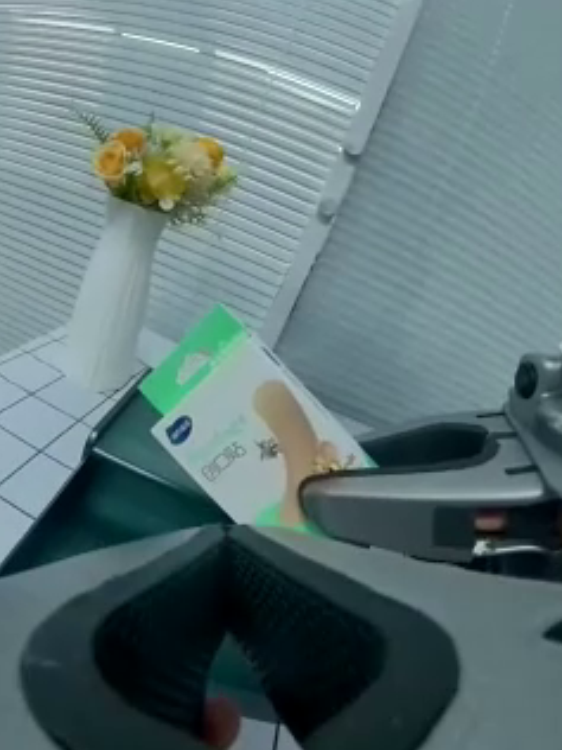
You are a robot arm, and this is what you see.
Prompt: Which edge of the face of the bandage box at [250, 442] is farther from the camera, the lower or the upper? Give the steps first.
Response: Normal (right, down, forward): x=-0.07, y=0.11, z=-0.99
Result: Lower

